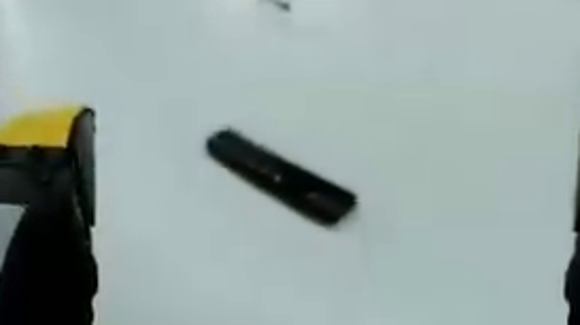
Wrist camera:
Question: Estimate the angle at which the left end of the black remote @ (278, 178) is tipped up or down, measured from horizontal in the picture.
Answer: Up by 28 deg.

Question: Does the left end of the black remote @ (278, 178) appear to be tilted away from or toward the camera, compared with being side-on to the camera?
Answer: Away.

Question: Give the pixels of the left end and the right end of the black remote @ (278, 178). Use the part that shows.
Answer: (210, 138) and (349, 213)

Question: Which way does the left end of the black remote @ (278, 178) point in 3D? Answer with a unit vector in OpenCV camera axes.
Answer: x=-0.76, y=-0.41, z=0.50

